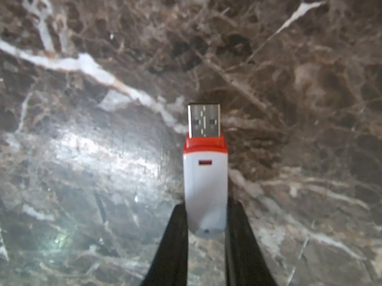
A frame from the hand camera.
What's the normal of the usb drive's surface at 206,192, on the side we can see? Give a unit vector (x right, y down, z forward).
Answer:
(-0.10, 0.46, -0.88)
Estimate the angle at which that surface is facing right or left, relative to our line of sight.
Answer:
3° left
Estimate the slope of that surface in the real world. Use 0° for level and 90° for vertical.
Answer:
2°
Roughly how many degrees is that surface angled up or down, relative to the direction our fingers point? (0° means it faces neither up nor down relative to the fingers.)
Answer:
12° up
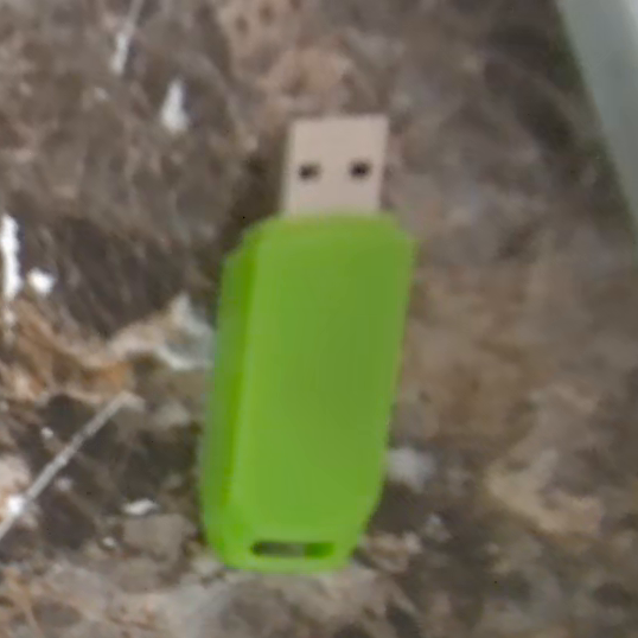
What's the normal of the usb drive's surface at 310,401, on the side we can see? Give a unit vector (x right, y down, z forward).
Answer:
(0.52, -0.13, -0.85)
